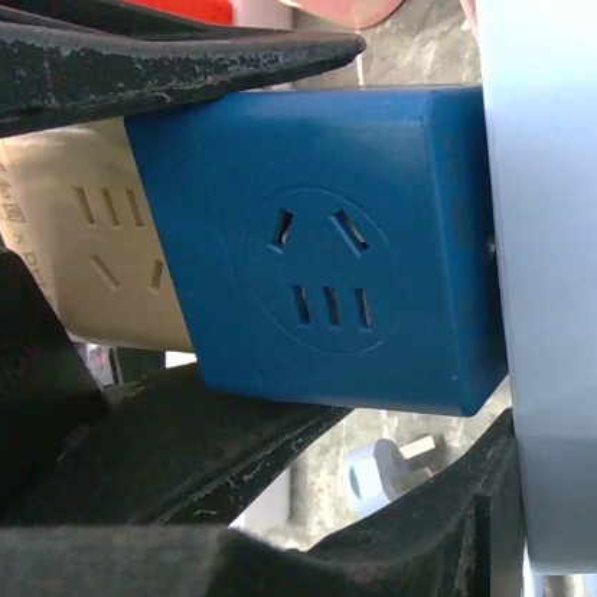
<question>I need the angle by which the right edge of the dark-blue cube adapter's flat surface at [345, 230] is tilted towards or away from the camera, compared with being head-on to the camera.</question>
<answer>33 degrees towards</answer>
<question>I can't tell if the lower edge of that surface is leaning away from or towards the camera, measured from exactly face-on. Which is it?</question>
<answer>away</answer>
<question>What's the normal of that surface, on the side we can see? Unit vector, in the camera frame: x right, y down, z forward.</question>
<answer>(-0.57, 0.31, -0.76)</answer>
